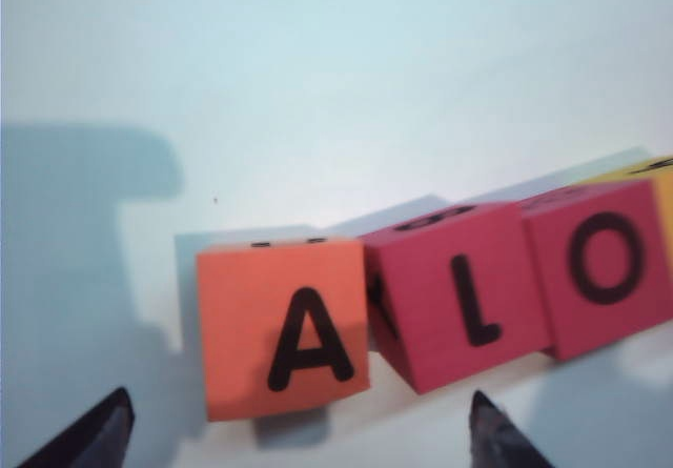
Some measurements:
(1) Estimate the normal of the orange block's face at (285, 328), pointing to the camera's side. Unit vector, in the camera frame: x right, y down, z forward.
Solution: x=0.16, y=0.07, z=-0.98
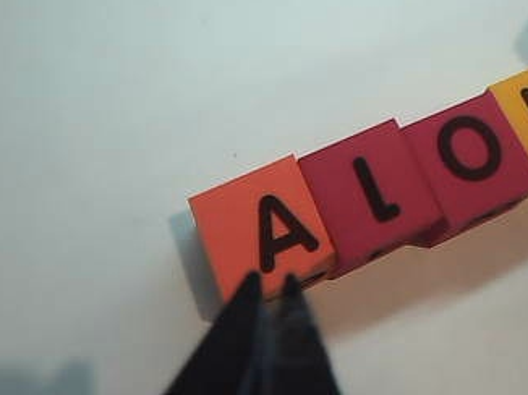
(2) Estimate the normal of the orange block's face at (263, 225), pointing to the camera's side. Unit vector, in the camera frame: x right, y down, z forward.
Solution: x=-0.02, y=-0.25, z=-0.97
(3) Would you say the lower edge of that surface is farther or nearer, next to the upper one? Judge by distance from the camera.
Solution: Nearer.
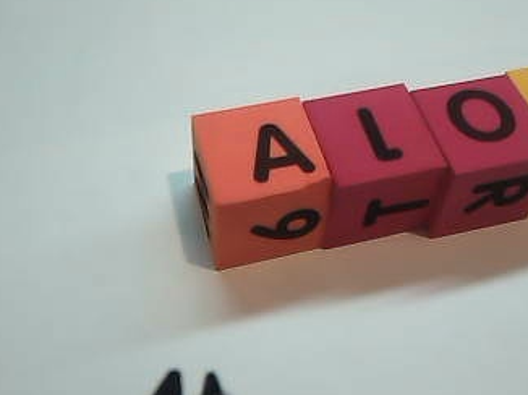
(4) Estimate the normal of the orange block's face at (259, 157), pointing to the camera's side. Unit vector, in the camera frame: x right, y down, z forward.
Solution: x=0.03, y=-0.57, z=-0.82
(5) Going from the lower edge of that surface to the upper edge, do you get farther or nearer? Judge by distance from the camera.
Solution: Farther.
